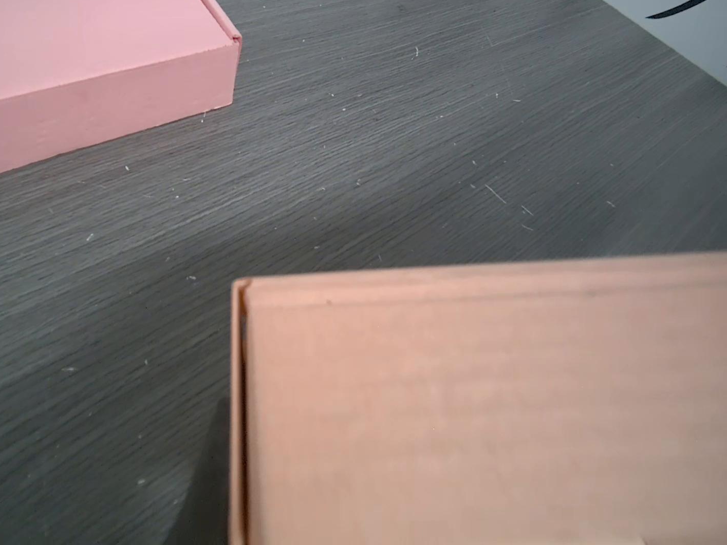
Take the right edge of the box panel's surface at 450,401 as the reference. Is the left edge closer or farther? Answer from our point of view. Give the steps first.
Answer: Normal (right, down, forward): (0.29, -0.47, -0.83)
Result: Closer
